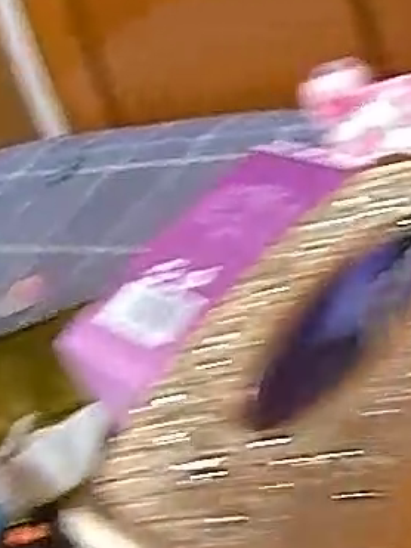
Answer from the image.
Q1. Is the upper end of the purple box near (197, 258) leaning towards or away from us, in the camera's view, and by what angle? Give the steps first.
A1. Ends: upper (322, 135); lower (83, 390)
Axis, lower to upper (right, down, forward): (0.64, -0.63, 0.44)
Result: 28 deg away

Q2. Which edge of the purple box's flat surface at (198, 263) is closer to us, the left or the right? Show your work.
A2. Normal (right, down, forward): (-0.33, -0.74, -0.58)
Result: Right

